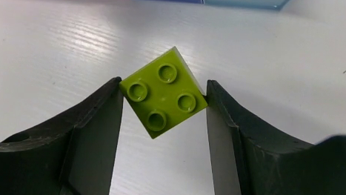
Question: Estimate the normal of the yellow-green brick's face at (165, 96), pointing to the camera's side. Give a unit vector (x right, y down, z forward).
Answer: [-0.03, 0.15, -0.99]

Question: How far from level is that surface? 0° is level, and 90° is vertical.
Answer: 8°

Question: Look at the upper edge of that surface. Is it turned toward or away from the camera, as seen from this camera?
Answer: toward the camera

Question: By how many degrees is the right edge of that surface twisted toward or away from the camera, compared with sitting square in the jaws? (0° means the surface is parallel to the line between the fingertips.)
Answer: toward the camera by 1°

